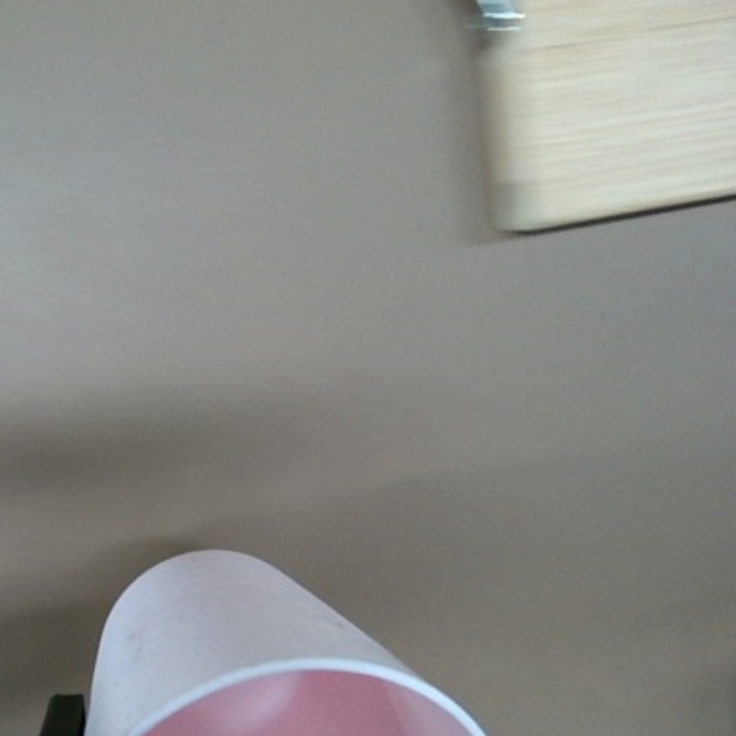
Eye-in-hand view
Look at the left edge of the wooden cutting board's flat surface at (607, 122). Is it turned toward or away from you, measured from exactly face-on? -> toward
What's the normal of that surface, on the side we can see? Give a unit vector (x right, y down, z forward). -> (0.36, 0.09, -0.93)
